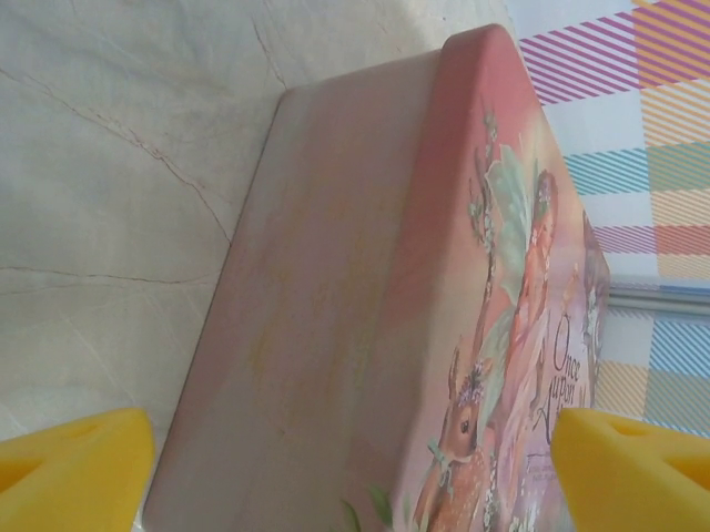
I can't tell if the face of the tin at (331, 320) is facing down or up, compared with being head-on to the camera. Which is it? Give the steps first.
Normal (right, down, forward): x=-0.57, y=-0.31, z=-0.76
Result: Up
